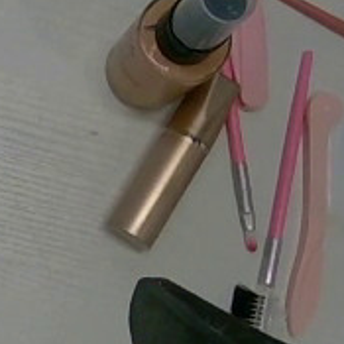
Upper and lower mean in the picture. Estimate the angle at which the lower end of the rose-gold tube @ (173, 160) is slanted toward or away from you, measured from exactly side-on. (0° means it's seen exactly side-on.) toward by 15 deg
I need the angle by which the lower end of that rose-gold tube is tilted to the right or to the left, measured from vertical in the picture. left by 31 deg
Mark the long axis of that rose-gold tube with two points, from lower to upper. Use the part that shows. (124, 241) and (224, 77)
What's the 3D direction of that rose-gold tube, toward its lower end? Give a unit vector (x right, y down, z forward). x=-0.49, y=0.84, z=-0.24
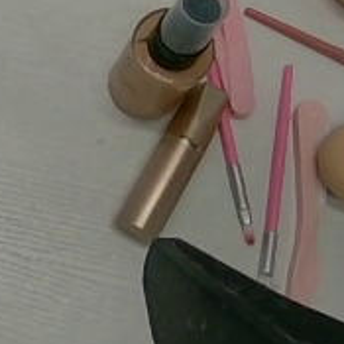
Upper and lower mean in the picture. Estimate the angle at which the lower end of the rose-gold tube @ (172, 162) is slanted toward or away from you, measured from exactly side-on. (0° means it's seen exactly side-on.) toward by 18 deg
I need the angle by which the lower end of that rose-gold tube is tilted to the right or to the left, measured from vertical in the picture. left by 29 deg
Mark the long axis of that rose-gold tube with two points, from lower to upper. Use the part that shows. (132, 236) and (214, 86)
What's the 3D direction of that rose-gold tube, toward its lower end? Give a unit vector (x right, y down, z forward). x=-0.45, y=0.85, z=-0.29
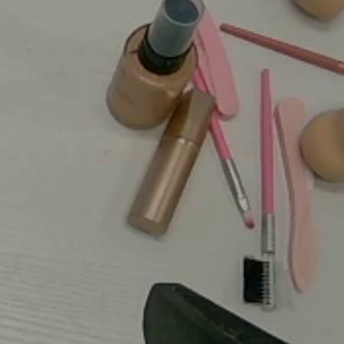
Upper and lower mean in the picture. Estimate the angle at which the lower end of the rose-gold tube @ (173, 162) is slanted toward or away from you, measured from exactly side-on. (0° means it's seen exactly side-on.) toward by 23 deg
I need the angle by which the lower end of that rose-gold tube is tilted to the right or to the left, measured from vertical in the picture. left by 22 deg
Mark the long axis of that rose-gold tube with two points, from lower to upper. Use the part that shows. (144, 231) and (202, 91)
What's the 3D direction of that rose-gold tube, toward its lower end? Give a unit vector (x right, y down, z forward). x=-0.34, y=0.87, z=-0.37
